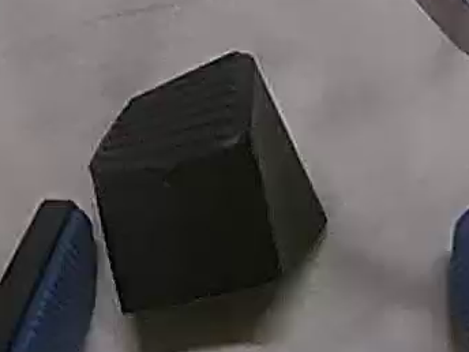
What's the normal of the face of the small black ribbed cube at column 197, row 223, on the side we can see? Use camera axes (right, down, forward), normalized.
(-0.11, 0.24, -0.96)
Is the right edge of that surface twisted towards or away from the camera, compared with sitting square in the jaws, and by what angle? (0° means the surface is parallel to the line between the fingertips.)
towards the camera by 5 deg
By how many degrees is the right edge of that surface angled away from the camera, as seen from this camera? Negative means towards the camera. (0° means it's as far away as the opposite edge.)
-9
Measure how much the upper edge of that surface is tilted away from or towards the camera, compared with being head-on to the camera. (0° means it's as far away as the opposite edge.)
towards the camera by 17 deg
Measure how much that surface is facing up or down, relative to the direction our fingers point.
up by 13 deg
